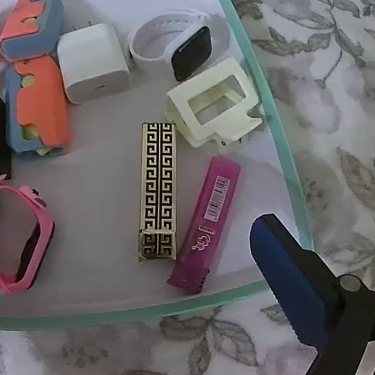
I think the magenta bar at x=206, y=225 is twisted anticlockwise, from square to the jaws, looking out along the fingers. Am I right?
Nope
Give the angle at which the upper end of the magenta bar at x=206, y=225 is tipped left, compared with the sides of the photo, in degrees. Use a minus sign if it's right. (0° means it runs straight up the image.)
-17
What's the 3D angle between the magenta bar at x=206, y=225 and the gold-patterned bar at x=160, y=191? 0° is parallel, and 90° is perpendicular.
16°
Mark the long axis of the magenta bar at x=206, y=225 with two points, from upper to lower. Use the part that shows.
x=225, y=157 and x=184, y=292
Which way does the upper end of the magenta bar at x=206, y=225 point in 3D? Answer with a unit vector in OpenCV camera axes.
[0.28, -0.94, 0.21]
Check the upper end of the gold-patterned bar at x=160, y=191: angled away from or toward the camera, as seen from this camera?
Away from the camera
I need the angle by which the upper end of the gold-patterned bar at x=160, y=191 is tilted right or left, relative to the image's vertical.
2° right
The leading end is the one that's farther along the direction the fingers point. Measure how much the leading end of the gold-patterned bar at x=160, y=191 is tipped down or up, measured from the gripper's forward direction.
52° up
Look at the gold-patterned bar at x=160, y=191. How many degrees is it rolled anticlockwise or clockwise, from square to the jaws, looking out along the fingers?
4° clockwise
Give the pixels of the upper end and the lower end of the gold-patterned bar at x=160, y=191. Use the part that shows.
x=161, y=122 and x=157, y=261
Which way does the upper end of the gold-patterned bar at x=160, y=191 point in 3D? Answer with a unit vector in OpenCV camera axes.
[-0.01, -0.98, 0.20]
